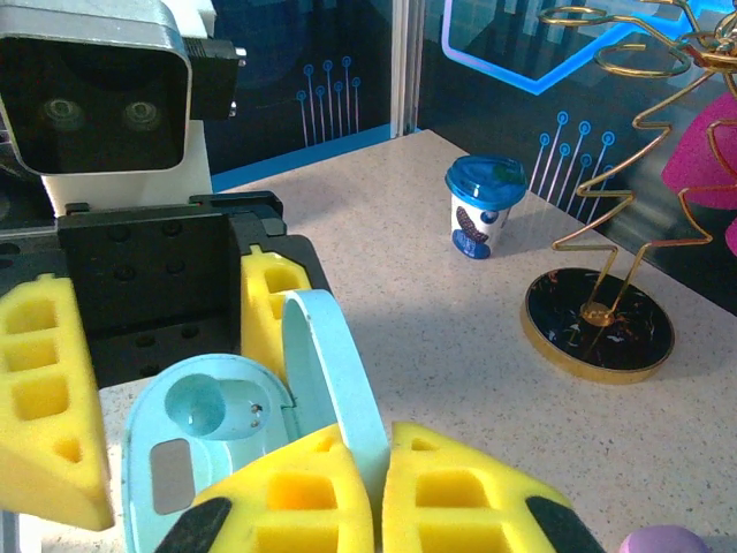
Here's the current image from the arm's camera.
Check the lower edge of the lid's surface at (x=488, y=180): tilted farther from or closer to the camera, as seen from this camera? Closer.
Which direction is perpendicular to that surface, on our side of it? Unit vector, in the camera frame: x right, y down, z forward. [0.00, -0.59, -0.80]
